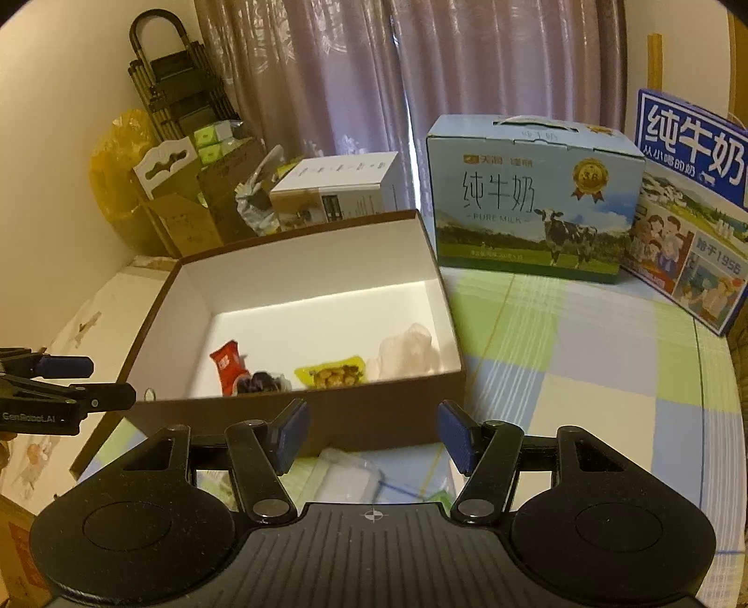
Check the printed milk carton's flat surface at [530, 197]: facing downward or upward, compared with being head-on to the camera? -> Down.
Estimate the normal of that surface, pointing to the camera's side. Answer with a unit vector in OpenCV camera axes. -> (-0.31, 0.69, -0.66)
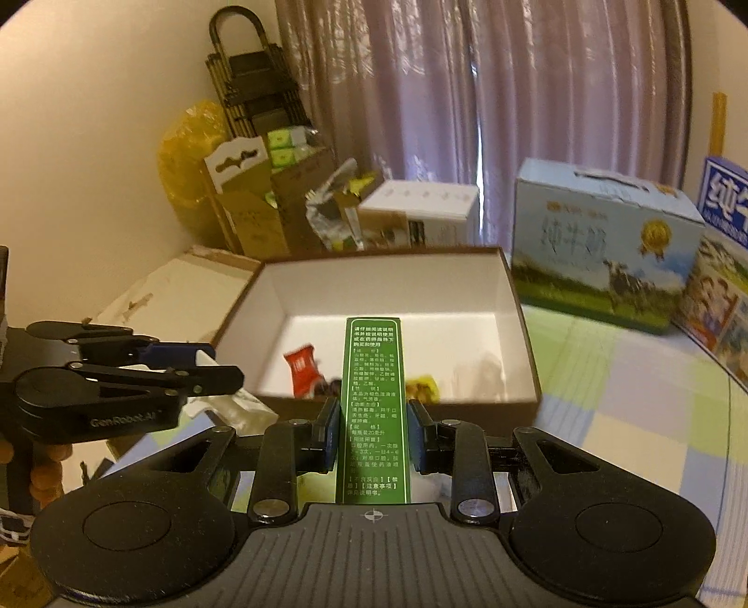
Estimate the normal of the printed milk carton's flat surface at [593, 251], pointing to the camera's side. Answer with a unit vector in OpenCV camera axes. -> (-0.47, 0.61, -0.64)
